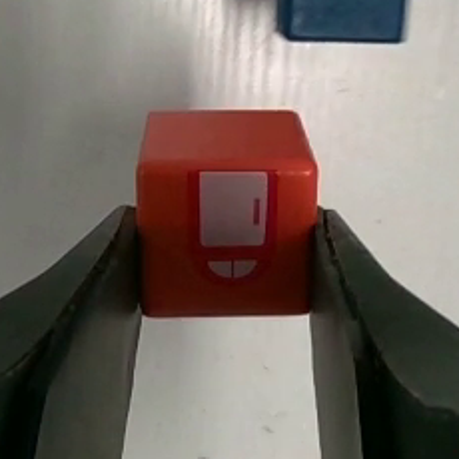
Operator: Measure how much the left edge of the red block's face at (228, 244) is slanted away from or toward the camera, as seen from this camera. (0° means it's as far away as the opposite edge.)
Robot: 2° toward
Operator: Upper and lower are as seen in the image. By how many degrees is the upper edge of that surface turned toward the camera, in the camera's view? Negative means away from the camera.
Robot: 26
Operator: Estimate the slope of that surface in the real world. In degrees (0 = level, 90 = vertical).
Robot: 7°
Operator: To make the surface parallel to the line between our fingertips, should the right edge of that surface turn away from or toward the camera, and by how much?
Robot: turn it 4° toward the camera
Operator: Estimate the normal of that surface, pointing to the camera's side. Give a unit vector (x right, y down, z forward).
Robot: x=0.03, y=0.43, z=-0.90
